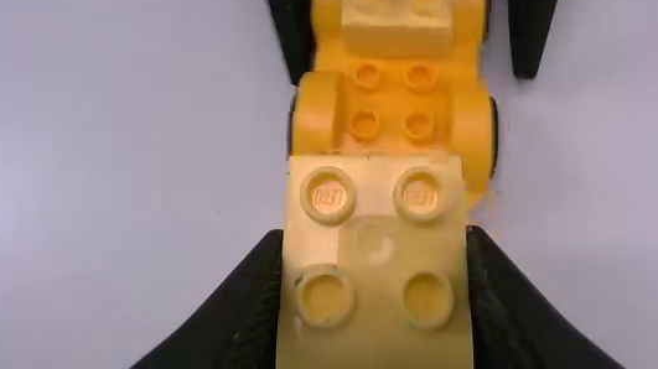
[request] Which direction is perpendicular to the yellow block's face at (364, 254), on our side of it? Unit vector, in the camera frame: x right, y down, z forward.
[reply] (-0.11, -0.20, -0.97)
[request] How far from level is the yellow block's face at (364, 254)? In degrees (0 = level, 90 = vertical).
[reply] 2 degrees.
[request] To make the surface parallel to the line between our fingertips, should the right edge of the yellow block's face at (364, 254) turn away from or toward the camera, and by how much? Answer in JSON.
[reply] {"turn": "away", "degrees": 1}
